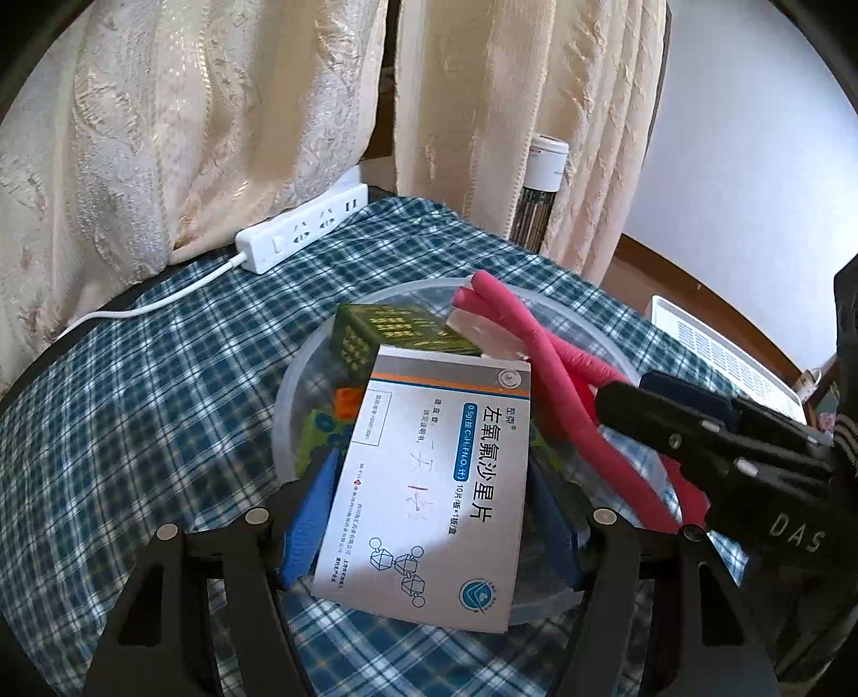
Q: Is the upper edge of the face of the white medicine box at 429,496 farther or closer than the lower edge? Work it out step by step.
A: Normal (right, down, forward): [-0.05, -0.64, -0.77]
Result: farther
